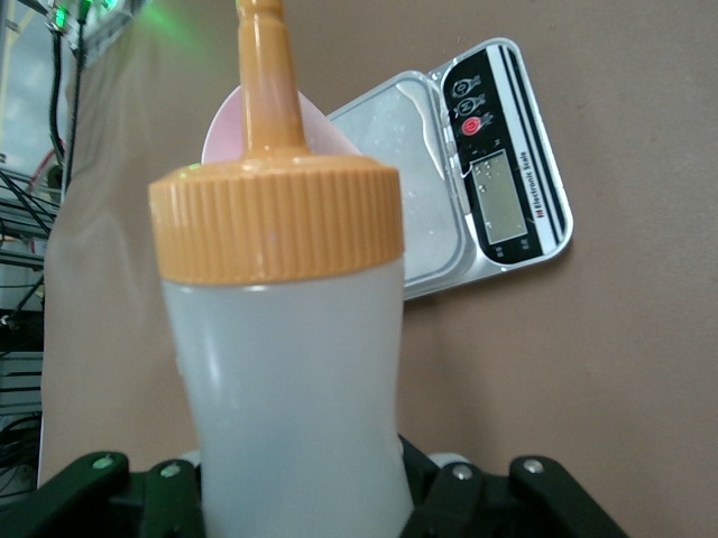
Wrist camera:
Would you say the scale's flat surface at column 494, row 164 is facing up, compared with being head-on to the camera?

Yep

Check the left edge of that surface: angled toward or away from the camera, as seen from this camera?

Away from the camera

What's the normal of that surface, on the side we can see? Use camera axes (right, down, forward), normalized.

x=-0.53, y=-0.17, z=-0.83

